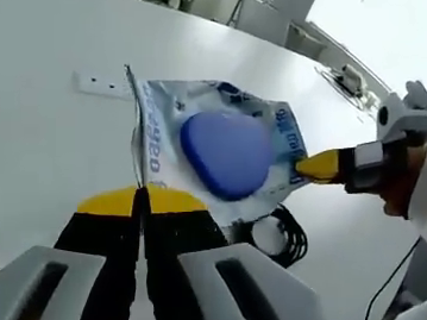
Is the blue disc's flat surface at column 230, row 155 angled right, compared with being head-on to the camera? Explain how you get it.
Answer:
Normal (right, down, forward): (0.56, -0.35, -0.75)
Result: yes
